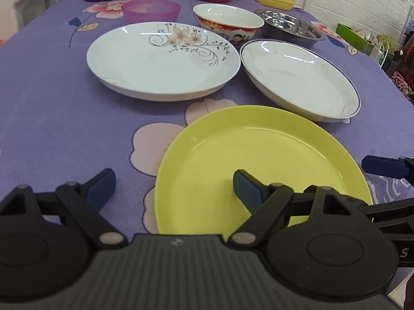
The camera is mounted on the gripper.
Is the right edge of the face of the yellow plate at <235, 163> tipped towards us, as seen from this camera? no
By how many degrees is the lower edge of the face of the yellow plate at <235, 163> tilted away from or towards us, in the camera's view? towards by 35 deg
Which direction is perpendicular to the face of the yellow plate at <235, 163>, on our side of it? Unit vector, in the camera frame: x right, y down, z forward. [0.17, -0.59, -0.79]
